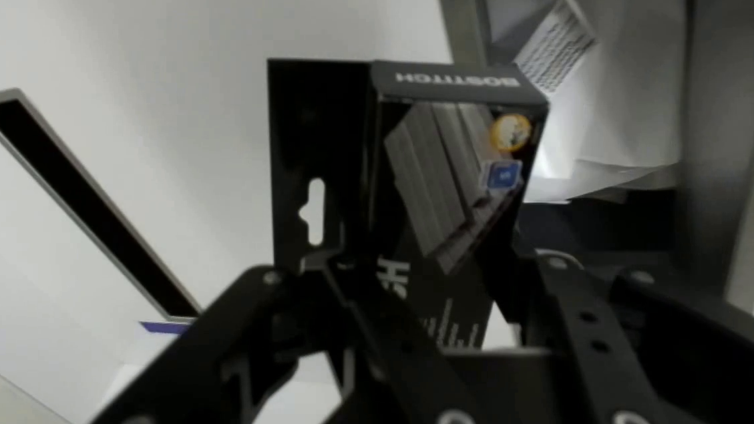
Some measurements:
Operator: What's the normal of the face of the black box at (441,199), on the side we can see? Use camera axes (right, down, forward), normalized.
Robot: [0.05, 0.55, -0.84]
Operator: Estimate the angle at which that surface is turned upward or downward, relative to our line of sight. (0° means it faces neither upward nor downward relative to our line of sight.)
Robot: Down by 32°
